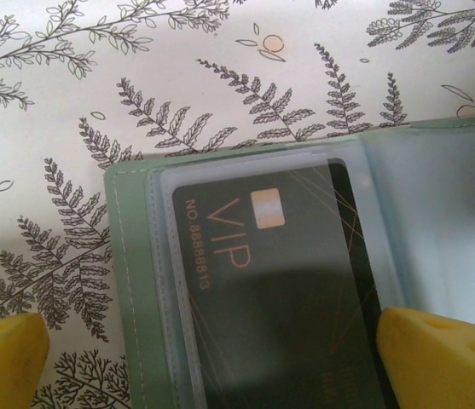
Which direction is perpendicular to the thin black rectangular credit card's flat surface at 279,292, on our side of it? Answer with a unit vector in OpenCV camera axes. [0.12, -0.13, -0.98]
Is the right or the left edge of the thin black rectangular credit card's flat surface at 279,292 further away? Right
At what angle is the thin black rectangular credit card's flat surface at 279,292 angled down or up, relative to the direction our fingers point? Up by 33°
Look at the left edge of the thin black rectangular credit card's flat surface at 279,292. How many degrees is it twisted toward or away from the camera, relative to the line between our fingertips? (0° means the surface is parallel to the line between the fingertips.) Toward by 2°
